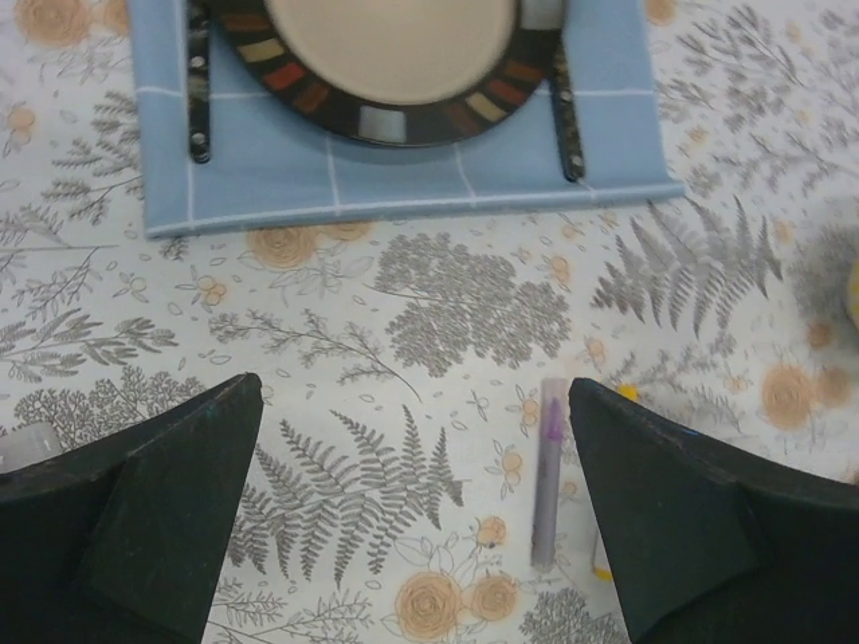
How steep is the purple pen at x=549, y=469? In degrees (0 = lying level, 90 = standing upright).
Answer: 0 degrees.
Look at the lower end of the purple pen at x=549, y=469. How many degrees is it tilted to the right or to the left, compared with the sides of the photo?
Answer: To the left by 4 degrees.
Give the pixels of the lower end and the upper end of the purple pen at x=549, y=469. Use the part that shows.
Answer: x=542, y=568 and x=555, y=378
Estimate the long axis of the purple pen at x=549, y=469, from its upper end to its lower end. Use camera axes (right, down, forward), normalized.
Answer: x=-0.09, y=0.99, z=-0.12
